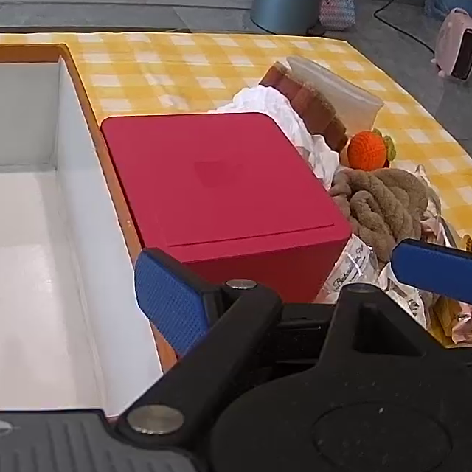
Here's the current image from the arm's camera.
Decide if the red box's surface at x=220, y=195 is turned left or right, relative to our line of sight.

right

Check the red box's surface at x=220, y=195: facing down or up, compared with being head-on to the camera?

up

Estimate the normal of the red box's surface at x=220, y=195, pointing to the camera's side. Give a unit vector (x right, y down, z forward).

x=0.27, y=-0.70, z=-0.66

